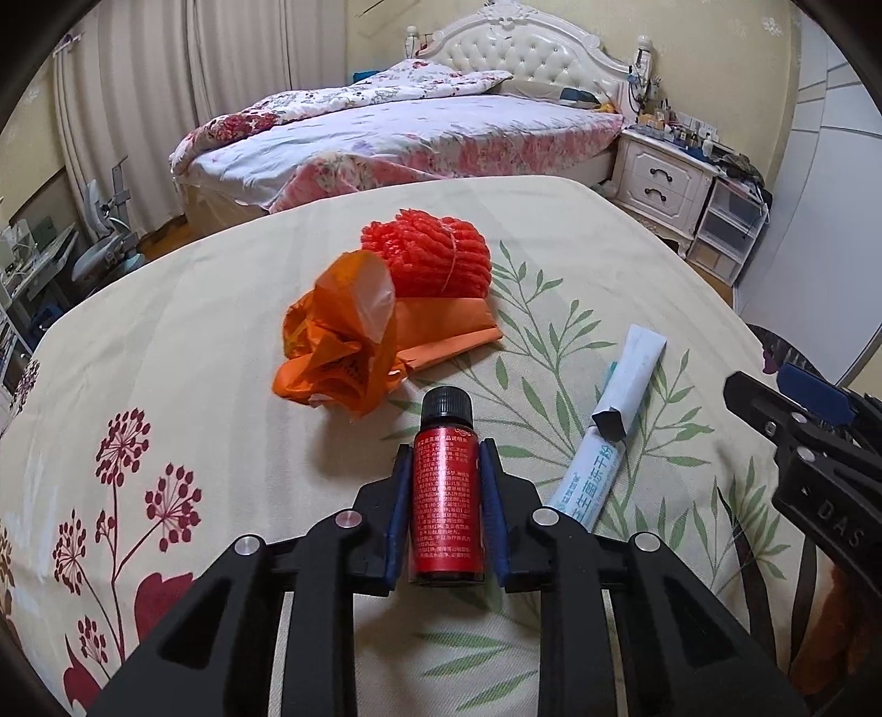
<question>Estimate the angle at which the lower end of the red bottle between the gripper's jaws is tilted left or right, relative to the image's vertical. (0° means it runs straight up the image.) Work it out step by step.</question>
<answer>Ends: lower <448, 586>; upper <445, 386>
Result: right by 1 degree</answer>
